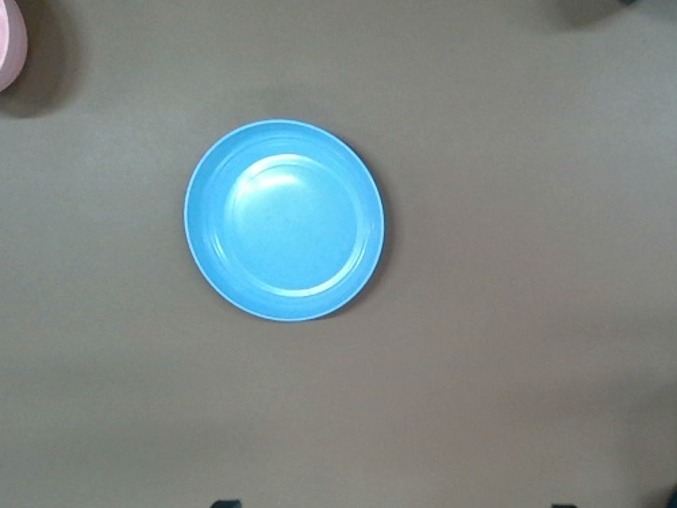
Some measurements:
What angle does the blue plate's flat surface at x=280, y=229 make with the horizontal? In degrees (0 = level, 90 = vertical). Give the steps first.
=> Normal (right, down, forward): [-0.15, 0.09, -0.99]
Up: [-0.16, 0.08, -0.98]
Result: 1 deg
